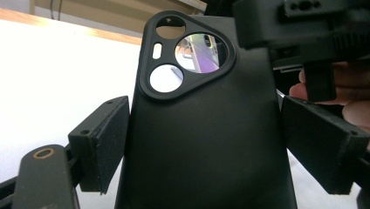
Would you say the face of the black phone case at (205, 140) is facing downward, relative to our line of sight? Nope.
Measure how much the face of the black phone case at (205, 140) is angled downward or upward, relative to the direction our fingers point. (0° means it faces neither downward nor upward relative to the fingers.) 38° upward.
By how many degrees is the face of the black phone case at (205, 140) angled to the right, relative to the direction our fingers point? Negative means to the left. -1
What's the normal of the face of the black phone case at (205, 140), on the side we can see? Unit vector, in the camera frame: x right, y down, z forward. [-0.01, -0.35, -0.94]
